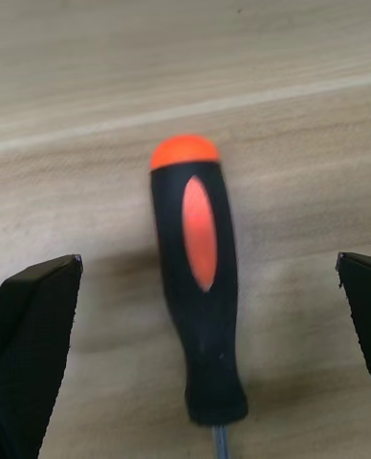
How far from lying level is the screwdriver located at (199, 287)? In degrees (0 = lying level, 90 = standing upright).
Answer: 7 deg
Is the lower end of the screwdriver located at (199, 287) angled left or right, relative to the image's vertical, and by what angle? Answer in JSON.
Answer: {"direction": "right", "degrees": 8}
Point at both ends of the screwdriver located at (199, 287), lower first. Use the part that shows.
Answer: (224, 458) and (176, 136)
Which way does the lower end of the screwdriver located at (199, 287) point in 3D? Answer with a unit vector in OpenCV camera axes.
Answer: [0.15, 0.99, -0.03]
